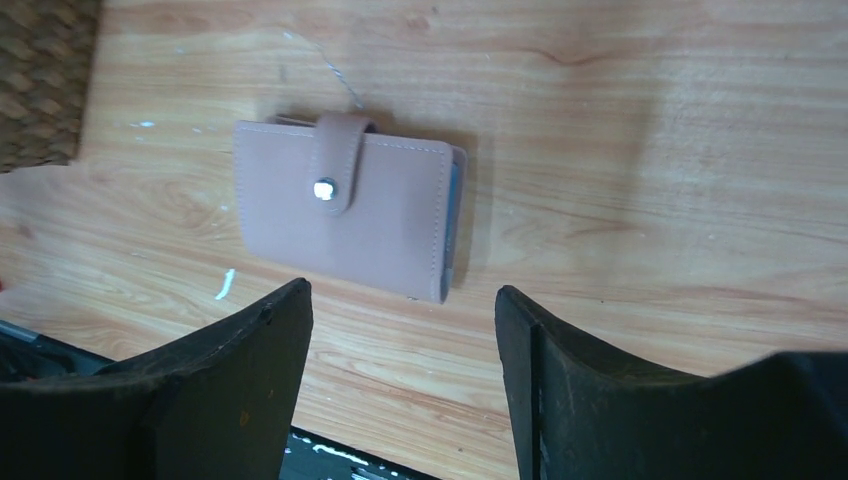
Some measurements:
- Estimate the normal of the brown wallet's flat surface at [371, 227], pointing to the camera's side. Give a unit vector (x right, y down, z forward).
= (-0.32, 0.35, -0.88)
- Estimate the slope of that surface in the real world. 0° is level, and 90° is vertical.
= 3 degrees.
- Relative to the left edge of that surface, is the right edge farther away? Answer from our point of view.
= No.
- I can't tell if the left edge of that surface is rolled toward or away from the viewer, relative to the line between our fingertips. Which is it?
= Away.
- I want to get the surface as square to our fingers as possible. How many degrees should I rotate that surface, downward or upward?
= Turn it 29 degrees down.
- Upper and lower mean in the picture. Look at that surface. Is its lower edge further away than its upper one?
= Yes.
